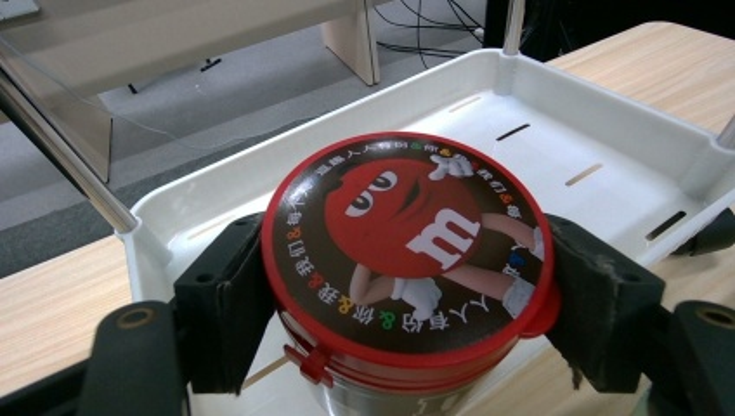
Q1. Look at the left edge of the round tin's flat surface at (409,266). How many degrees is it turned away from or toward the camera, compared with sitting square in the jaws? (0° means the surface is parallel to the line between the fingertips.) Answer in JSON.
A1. {"direction": "toward", "degrees": 1}

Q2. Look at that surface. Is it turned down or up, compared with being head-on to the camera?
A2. up

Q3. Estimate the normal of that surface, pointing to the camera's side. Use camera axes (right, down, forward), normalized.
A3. x=0.03, y=-0.61, z=-0.79

